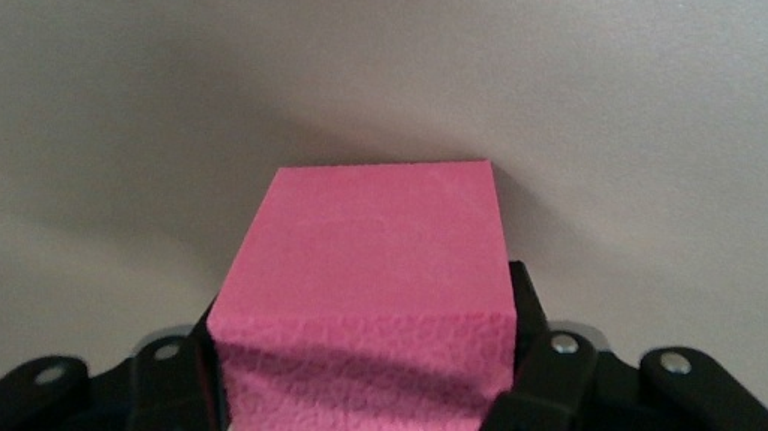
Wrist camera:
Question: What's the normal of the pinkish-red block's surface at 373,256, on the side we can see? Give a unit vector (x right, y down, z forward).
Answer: (-0.07, -0.82, -0.57)

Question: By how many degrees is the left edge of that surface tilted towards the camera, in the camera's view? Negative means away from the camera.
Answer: -7

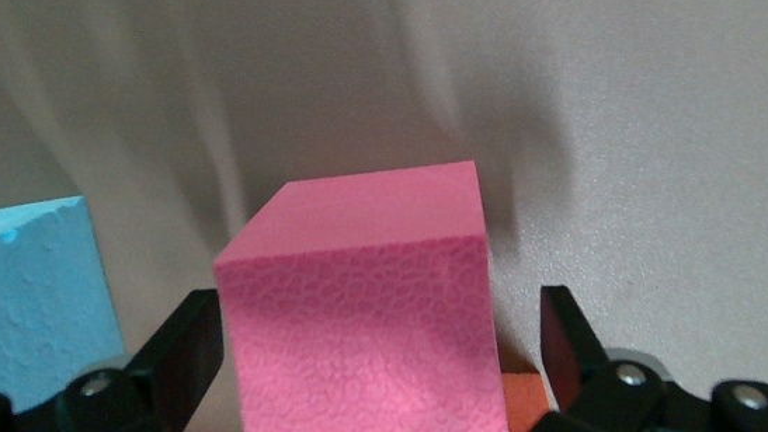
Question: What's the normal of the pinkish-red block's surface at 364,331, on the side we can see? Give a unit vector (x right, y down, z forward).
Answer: (-0.11, 0.33, -0.94)

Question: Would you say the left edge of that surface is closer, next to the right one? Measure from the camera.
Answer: No

